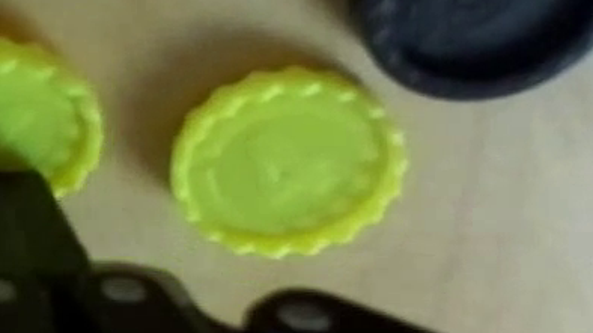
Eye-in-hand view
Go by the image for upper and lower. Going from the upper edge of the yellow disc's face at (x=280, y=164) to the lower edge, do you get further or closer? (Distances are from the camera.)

Further.

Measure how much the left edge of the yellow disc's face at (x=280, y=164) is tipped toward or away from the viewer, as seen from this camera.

Toward by 16°.

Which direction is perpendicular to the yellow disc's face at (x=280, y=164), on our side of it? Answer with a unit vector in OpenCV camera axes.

(0.23, 0.56, -0.80)

